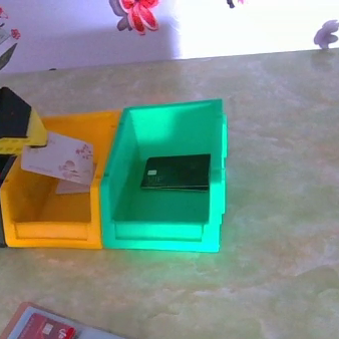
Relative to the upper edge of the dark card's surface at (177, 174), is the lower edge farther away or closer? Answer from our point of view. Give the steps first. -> Normal (right, down, forward): (-0.11, -0.72, -0.68)
Result: closer
